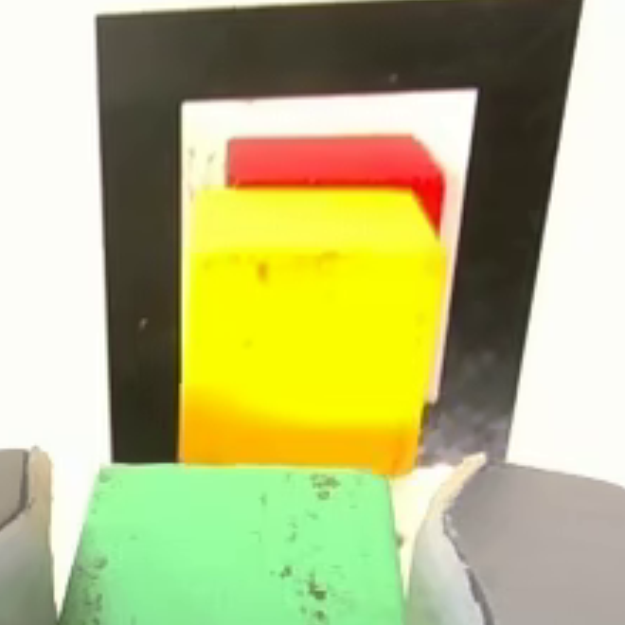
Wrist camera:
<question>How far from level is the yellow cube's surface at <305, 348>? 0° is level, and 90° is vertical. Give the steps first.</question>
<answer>Normal (right, down, forward): [0.04, 0.33, -0.94]
Up: [0.08, 0.33, -0.94]
Result: 2 degrees</answer>
